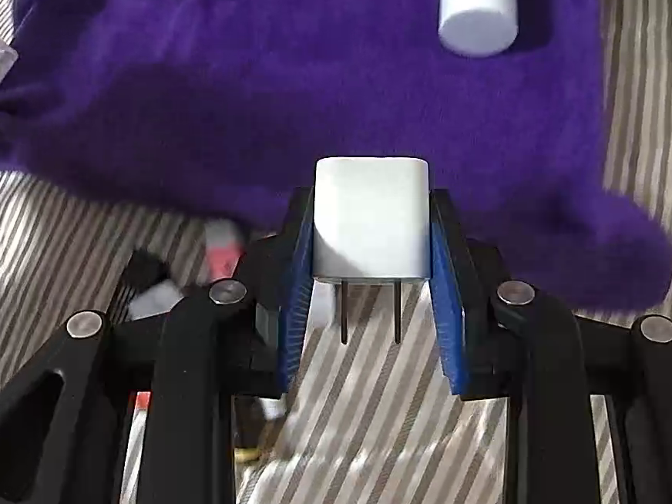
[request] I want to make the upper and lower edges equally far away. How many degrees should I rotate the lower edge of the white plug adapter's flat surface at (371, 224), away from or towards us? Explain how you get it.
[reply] Normal (right, down, forward): x=-0.09, y=0.07, z=-0.99
Result: turn it towards us by 1 degree
